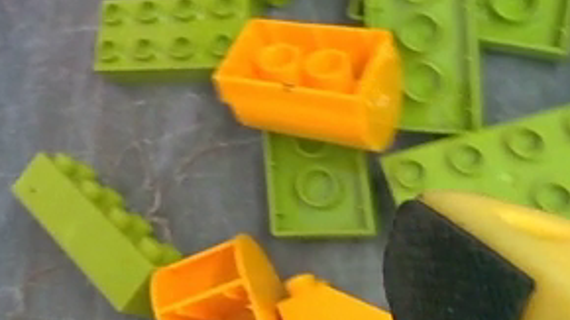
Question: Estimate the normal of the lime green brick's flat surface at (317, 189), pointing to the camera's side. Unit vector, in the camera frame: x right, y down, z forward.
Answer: [-0.28, -0.11, -0.96]

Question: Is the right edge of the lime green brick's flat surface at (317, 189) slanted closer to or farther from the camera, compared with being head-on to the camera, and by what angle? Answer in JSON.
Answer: {"direction": "closer", "degrees": 14}

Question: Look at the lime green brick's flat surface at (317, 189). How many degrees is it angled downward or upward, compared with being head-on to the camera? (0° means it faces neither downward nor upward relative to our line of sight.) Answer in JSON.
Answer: {"direction": "up", "degrees": 5}

